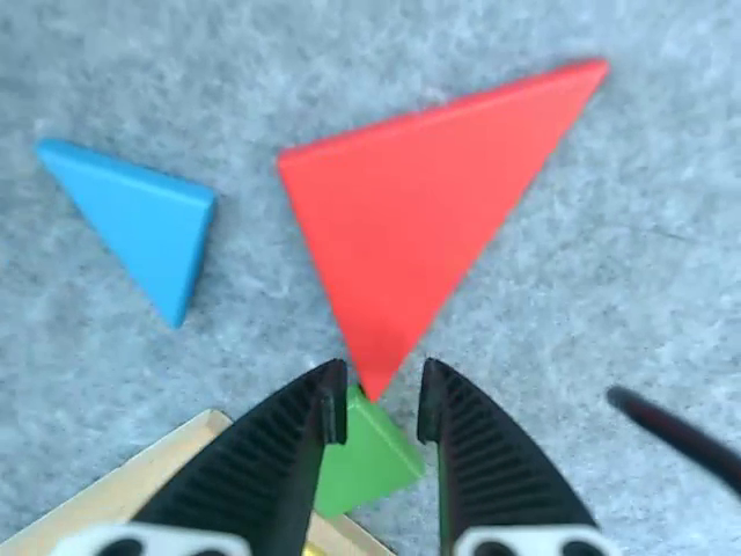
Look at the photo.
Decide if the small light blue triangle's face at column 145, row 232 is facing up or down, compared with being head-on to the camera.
down
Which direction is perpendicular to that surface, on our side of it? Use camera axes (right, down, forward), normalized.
x=0.03, y=0.47, z=-0.88
